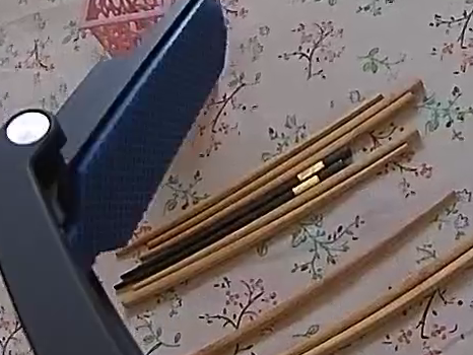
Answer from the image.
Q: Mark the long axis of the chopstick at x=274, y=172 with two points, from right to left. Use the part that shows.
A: x=420, y=80 and x=126, y=252
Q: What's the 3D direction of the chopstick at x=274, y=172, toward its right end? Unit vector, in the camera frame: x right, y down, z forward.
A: (0.84, -0.52, -0.15)
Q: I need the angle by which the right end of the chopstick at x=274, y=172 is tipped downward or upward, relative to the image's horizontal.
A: upward by 30 deg
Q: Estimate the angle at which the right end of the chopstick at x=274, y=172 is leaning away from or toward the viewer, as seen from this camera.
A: toward the viewer by 6 deg
